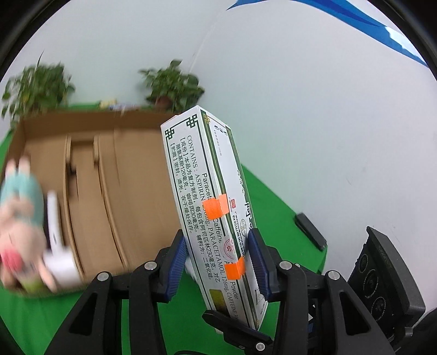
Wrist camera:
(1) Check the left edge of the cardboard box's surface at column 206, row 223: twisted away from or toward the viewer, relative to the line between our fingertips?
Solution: away
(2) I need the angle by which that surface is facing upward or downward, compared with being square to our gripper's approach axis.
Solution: up by 13 degrees
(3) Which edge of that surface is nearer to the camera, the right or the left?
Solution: right
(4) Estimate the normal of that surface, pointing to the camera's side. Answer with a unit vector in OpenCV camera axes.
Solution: (-0.43, -0.02, -0.90)
